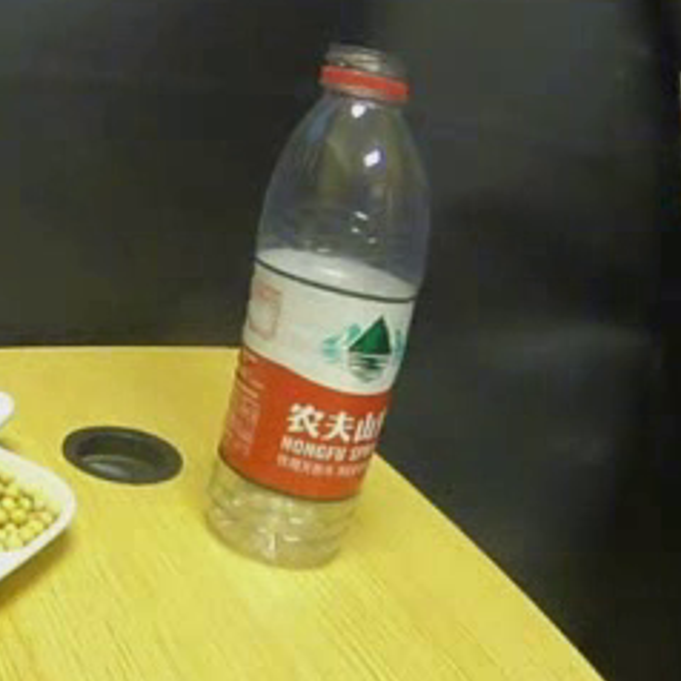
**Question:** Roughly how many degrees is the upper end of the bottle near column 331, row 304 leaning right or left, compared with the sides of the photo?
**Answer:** 11° right.

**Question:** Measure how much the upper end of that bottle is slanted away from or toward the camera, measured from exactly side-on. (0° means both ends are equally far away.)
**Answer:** 4° toward.

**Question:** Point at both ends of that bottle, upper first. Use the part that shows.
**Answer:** column 362, row 47 and column 265, row 559

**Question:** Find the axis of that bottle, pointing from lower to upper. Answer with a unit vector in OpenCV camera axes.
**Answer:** [0.23, -0.97, -0.10]

